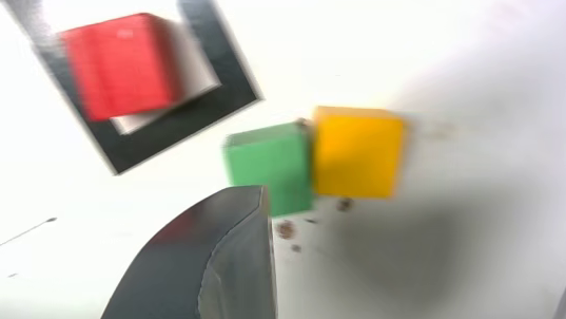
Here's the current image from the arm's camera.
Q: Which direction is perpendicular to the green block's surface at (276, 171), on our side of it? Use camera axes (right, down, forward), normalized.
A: [-0.01, 0.25, -0.97]
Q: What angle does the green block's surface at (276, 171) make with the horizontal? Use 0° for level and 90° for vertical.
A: 3 degrees
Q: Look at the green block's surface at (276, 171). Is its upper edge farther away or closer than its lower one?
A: closer
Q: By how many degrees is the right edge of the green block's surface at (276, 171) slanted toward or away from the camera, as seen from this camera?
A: 1 degree toward the camera
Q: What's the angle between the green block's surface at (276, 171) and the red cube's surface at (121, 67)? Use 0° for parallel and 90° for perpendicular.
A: 4 degrees
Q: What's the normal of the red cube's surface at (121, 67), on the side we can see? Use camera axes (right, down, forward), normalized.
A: [0.06, 0.20, -0.98]
